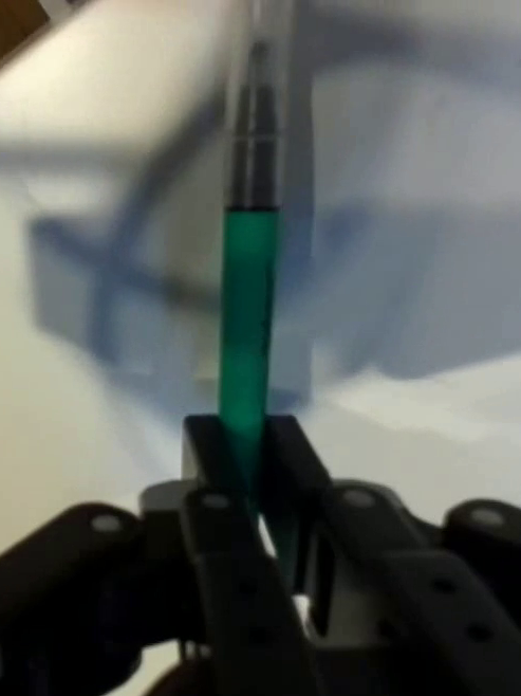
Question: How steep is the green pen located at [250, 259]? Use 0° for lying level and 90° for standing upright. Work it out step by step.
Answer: Ends: upper [260, 0]; lower [241, 492]
Axis, lower to upper (right, down, forward): [0.03, -1.00, -0.09]
Up: [0.14, 0.48, -0.87]
Result: 23°

